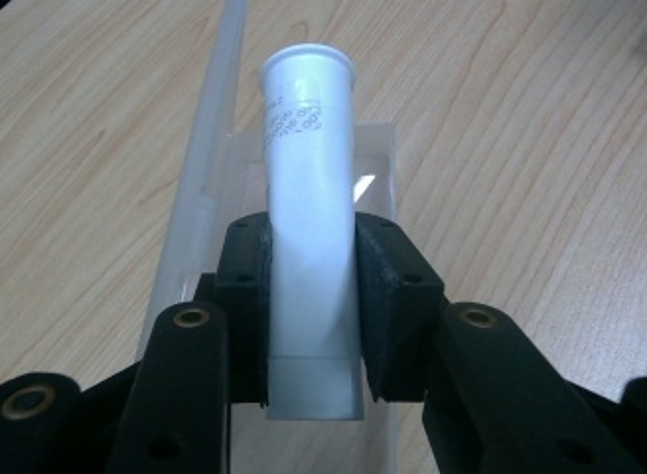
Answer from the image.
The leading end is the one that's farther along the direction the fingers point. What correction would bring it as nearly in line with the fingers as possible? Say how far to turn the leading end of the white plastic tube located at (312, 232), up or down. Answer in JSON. {"turn": "down", "degrees": 55}
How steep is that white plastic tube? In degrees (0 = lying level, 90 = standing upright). 9 degrees
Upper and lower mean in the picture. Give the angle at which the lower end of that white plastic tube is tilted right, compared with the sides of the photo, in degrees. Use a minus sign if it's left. 1
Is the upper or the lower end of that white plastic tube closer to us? The lower end
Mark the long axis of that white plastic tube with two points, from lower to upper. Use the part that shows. (316, 420) and (308, 43)
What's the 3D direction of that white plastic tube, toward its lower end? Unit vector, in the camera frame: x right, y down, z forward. x=0.03, y=0.96, z=-0.29
